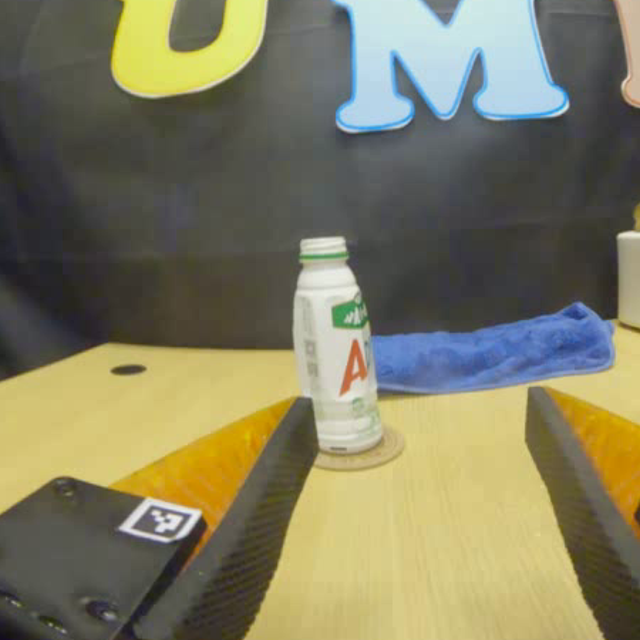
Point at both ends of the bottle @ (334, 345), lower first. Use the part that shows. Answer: (353, 452) and (320, 237)
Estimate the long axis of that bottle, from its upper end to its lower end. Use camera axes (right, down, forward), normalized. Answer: x=0.11, y=0.97, z=0.22
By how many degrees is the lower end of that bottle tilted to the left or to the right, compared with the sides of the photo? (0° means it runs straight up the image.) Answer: 9° right.
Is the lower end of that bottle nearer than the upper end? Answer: No.
